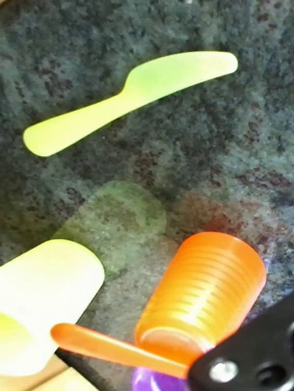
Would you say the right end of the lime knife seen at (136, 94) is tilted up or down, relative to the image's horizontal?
up
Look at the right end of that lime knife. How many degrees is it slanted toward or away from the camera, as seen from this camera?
toward the camera by 37°
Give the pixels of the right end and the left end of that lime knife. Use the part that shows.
(230, 47) and (27, 148)
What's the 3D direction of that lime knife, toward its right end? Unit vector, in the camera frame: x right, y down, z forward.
[0.69, -0.32, -0.65]
